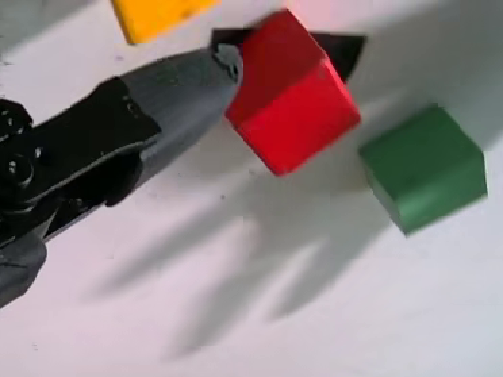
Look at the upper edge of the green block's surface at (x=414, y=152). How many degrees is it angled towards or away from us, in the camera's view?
Away from us by 35°.

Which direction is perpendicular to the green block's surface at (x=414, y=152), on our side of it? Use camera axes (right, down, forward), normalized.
x=-0.41, y=-0.52, z=-0.75

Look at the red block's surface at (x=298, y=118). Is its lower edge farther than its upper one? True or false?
True.

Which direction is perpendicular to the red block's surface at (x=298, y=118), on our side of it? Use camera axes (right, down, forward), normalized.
x=0.35, y=0.65, z=-0.68

